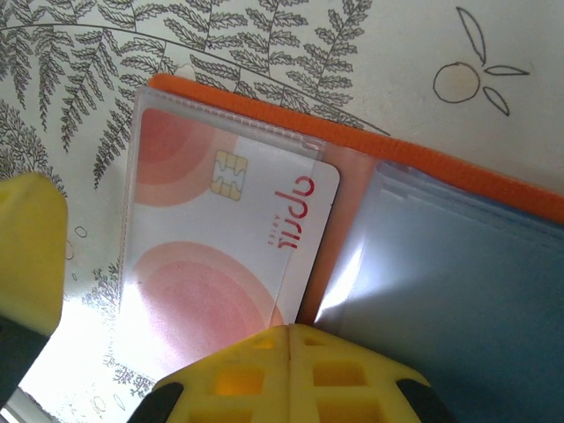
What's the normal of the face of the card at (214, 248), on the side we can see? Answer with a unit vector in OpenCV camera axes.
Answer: [-0.42, 0.24, -0.87]
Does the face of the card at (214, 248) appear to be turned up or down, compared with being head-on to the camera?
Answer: down
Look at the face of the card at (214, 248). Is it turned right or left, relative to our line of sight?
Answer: left
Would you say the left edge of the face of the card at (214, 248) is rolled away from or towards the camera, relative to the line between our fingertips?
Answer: away
